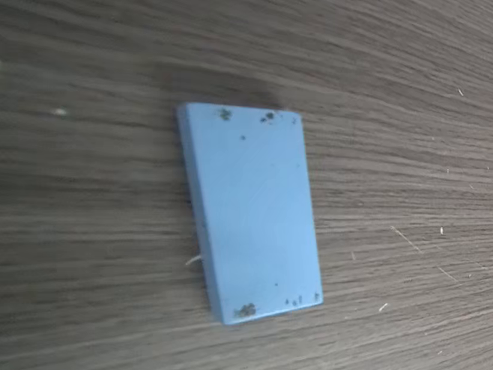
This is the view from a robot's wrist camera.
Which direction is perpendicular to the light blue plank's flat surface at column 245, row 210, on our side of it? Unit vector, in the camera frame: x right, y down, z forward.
[0.21, -0.03, -0.98]
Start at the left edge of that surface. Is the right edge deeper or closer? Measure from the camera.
deeper
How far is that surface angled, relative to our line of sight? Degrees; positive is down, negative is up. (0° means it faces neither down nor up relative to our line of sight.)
0
